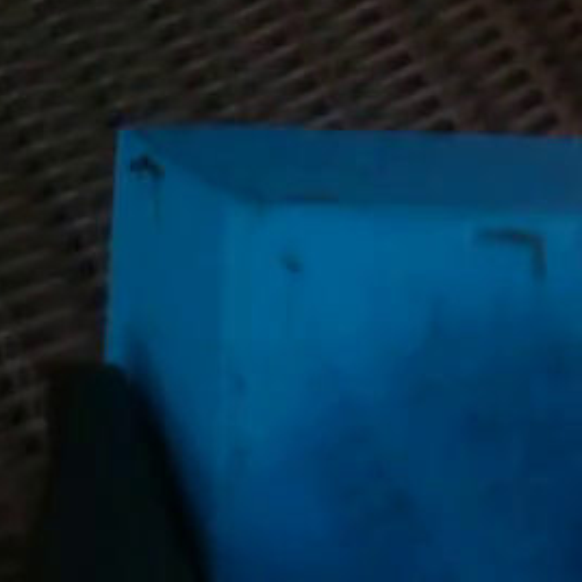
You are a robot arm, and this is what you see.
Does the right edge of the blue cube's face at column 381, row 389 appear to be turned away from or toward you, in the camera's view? away
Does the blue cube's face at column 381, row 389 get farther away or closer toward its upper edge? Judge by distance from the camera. closer
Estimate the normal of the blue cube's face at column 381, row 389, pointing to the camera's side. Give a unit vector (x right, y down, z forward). x=0.25, y=0.26, z=-0.93
